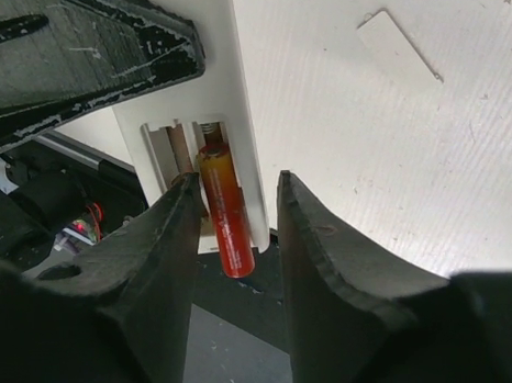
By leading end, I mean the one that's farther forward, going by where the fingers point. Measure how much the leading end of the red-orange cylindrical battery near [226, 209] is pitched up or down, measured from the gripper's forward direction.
70° up

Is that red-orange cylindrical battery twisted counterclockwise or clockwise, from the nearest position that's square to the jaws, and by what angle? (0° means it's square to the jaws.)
9° counterclockwise

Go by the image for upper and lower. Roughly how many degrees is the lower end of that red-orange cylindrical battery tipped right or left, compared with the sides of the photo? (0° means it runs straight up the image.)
13° right

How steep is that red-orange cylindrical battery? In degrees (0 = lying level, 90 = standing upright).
8°

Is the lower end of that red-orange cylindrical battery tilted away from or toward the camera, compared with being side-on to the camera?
Away

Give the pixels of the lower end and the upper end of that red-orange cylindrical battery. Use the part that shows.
[242, 276] and [211, 144]

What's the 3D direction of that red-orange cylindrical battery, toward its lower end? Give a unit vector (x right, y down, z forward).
[0.15, 0.77, 0.62]

